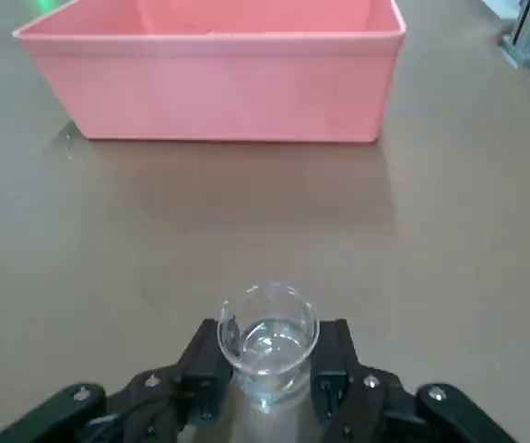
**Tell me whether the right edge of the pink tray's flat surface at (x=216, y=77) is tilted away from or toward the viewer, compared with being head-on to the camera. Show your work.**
Normal (right, down, forward): (-0.13, 0.77, -0.62)
Result: Toward the viewer

